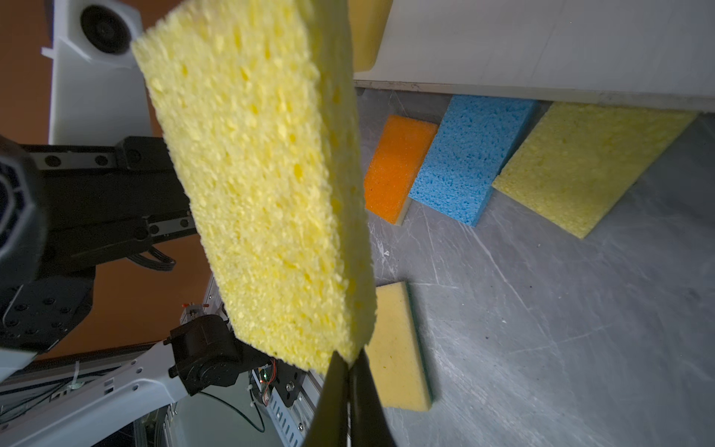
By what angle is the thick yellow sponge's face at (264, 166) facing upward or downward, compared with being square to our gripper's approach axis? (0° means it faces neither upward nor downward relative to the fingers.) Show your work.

Normal (right, down, forward): [-0.50, 0.42, -0.76]
Fingers: [-0.04, -0.47, 0.88]
Result: Downward by 1°

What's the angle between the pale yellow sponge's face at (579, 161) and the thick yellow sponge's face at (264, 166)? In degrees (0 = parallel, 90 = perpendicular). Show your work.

Normal (right, down, forward): [-0.61, -0.13, -0.78]
Other normal: [-0.50, 0.42, -0.76]
Result: 33°

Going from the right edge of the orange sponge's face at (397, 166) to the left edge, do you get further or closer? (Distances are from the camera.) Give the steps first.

Normal (right, down, forward): [-0.62, -0.10, -0.77]
Result: Further

